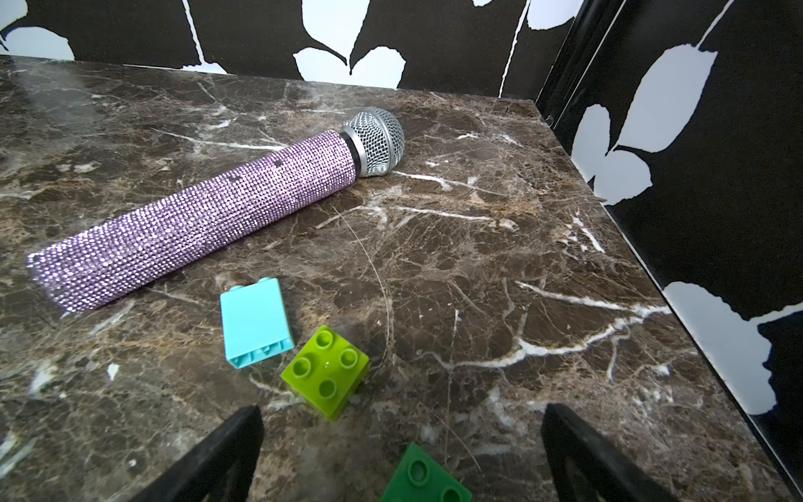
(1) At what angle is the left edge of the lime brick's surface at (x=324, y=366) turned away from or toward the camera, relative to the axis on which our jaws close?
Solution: toward by 7 deg
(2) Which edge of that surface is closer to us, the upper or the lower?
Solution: lower
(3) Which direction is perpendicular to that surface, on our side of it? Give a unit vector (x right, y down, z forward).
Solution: [0.14, -0.61, -0.78]
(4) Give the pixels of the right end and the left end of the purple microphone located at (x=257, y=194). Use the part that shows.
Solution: (x=402, y=128) and (x=44, y=292)
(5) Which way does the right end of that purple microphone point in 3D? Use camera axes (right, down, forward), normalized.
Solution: [0.76, -0.49, 0.43]
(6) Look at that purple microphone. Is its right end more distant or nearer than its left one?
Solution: more distant
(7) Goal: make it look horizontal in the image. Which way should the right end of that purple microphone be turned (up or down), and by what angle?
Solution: turn it down by 25 deg
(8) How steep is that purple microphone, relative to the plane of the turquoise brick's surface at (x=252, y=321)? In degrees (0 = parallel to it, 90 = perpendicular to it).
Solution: 1 deg
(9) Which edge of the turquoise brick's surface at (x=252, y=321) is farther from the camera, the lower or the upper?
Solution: upper
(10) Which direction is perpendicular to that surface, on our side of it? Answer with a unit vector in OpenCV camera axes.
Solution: [0.11, -0.59, -0.80]
